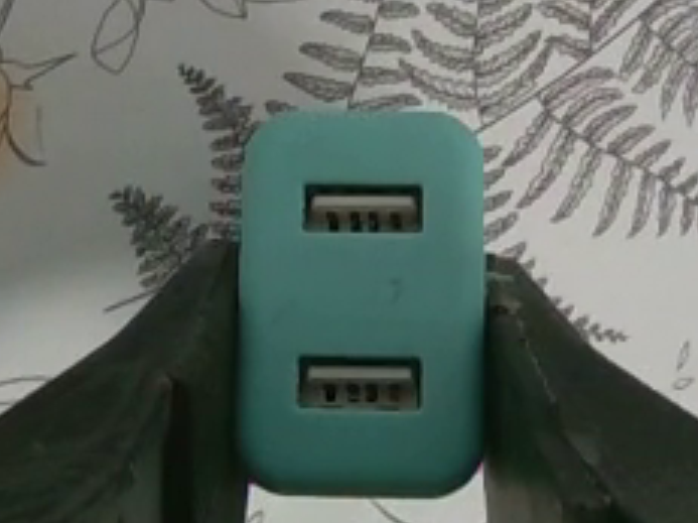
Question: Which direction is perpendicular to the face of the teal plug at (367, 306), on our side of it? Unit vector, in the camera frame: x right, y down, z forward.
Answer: (0.00, -0.08, -1.00)

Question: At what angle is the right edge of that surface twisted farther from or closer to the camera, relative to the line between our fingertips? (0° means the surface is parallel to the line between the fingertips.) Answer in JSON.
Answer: {"direction": "farther", "degrees": 1}

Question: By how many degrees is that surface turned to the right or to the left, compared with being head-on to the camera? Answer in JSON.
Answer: {"direction": "right", "degrees": 1}

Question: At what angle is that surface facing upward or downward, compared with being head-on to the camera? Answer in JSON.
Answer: {"direction": "up", "degrees": 3}

